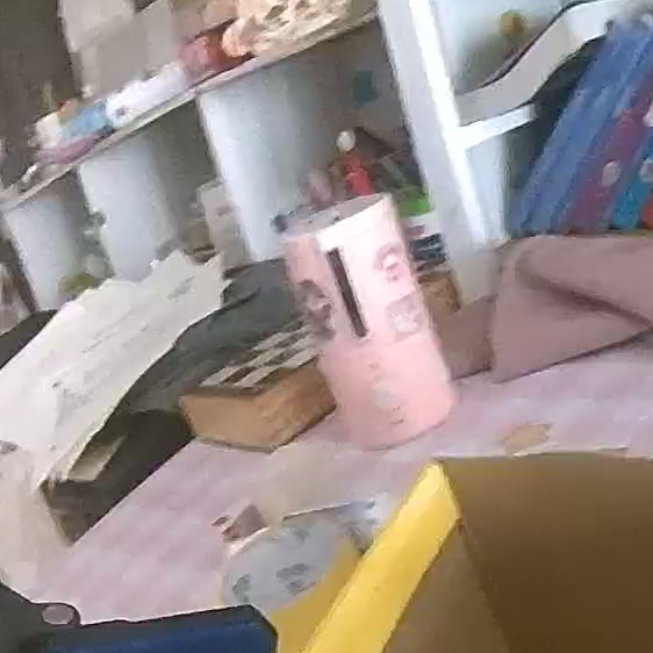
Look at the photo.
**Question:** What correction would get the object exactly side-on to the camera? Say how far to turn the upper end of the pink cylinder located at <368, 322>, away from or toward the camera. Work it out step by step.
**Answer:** Ends: upper <329, 203>; lower <412, 440>
Axis, lower to upper (right, down, forward): x=-0.36, y=-0.90, z=-0.25
Result: turn it away from the camera by 16 degrees

